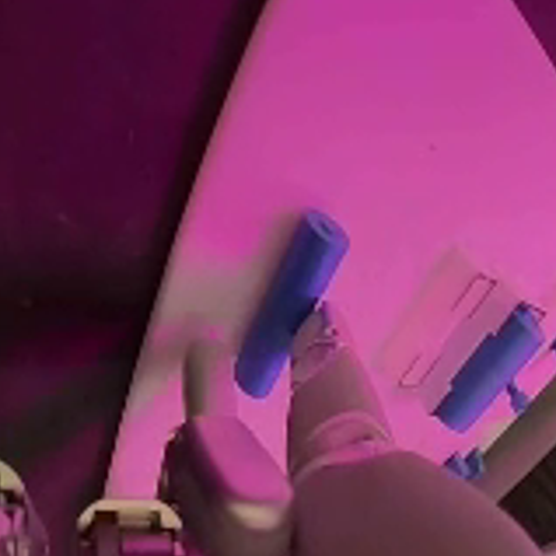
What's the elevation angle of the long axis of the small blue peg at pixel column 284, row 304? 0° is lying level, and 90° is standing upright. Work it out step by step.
Ends: lower column 243, row 390; upper column 327, row 218
Axis, upper to lower (right, down, forward): (-0.45, 0.77, 0.44)
Up: (0.42, 0.63, -0.65)
Result: 0 degrees

